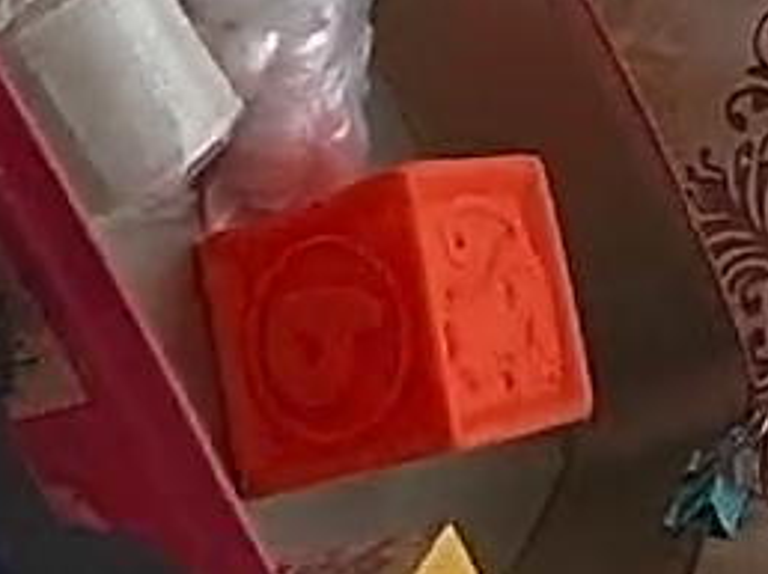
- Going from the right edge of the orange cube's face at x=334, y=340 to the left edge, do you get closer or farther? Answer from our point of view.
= Farther.
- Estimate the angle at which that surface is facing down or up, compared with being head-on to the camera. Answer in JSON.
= {"direction": "down", "degrees": 5}
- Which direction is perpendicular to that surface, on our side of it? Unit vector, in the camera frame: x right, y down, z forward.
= (-0.58, 0.05, -0.82)
